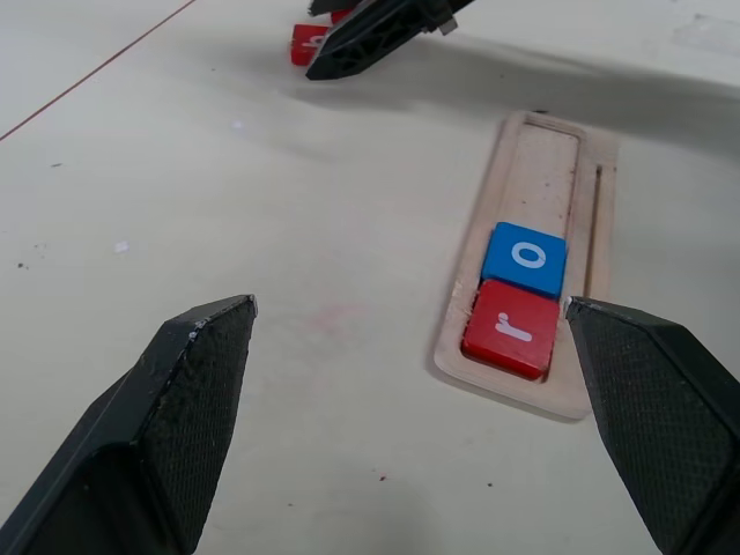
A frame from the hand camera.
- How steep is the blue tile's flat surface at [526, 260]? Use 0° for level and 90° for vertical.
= 1 degree
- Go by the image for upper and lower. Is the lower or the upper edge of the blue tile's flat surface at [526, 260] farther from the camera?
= Upper
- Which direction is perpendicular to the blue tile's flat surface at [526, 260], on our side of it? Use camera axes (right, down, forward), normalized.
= (0.02, -0.59, -0.81)
